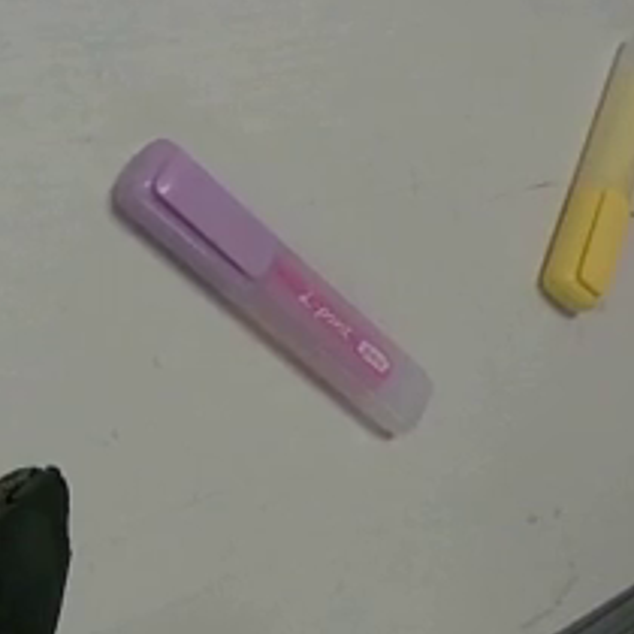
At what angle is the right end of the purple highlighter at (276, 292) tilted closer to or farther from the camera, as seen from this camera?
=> Farther by 26°.
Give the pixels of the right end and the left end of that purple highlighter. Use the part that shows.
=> (421, 415) and (126, 165)
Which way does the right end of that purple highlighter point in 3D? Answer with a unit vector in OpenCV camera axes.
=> x=0.67, y=0.58, z=0.46
